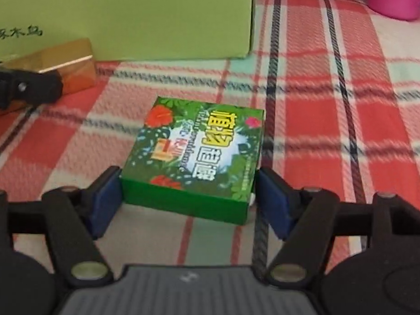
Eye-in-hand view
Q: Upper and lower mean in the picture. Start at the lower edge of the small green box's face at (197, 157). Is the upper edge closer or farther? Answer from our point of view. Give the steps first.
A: Normal (right, down, forward): x=0.00, y=-0.61, z=-0.79
Result: Farther.
